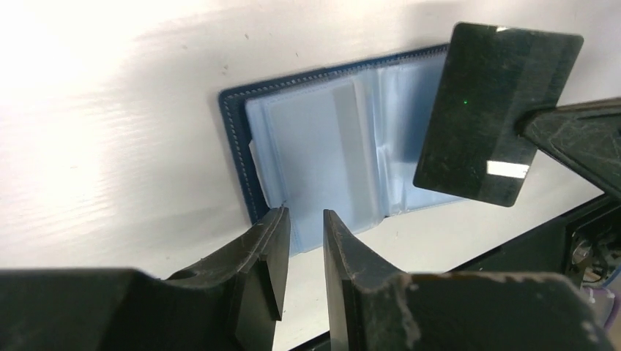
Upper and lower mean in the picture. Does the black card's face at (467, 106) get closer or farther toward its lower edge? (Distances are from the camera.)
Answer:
Farther.
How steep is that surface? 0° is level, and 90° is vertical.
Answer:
46°.
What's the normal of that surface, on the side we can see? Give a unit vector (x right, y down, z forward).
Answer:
[-0.40, 0.34, -0.85]
